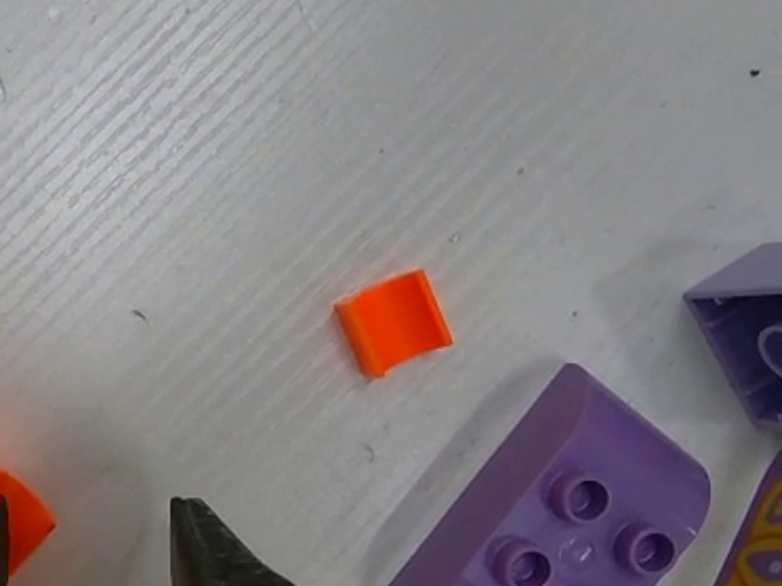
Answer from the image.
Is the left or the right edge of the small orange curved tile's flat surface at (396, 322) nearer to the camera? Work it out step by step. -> Normal (right, down, forward): x=0.18, y=0.10, z=-0.98
Result: Left.
